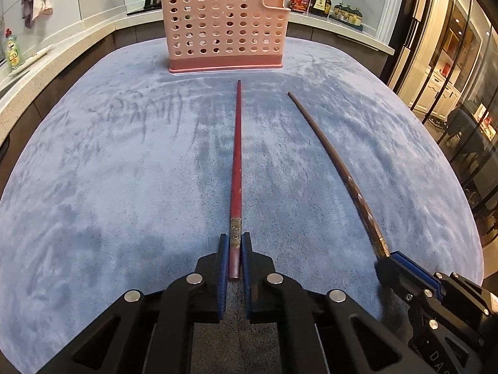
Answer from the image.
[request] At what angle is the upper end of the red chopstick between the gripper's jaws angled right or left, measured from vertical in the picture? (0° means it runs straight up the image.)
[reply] right by 1°
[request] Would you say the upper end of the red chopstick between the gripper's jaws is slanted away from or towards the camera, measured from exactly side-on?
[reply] away from the camera
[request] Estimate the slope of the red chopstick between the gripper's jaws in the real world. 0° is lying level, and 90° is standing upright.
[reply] 1°
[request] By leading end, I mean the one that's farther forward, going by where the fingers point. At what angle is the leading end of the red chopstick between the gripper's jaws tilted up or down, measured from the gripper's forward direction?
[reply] up by 39°
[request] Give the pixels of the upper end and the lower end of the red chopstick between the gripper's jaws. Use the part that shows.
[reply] (239,80) and (234,281)
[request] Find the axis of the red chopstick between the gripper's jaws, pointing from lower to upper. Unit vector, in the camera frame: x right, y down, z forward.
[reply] x=-0.01, y=-0.82, z=0.58
